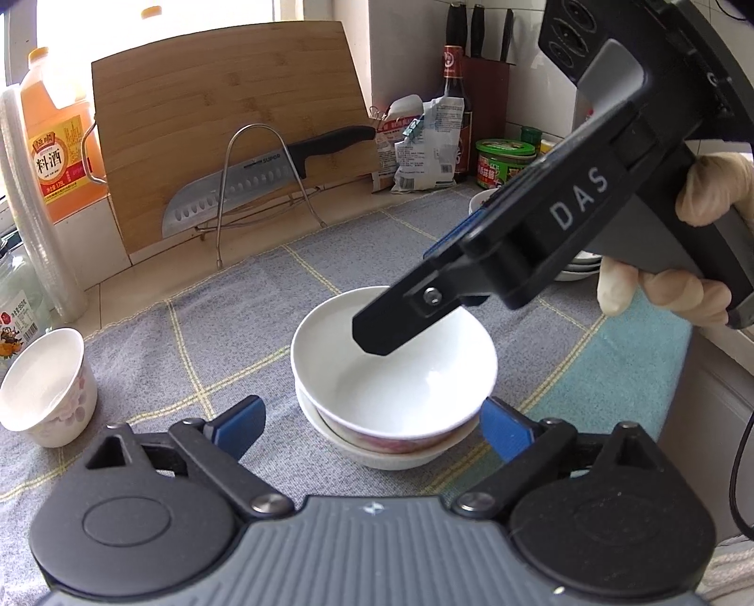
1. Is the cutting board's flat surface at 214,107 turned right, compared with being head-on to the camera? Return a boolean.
true
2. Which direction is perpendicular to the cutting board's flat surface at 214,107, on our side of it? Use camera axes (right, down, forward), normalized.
x=0.57, y=0.14, z=-0.81
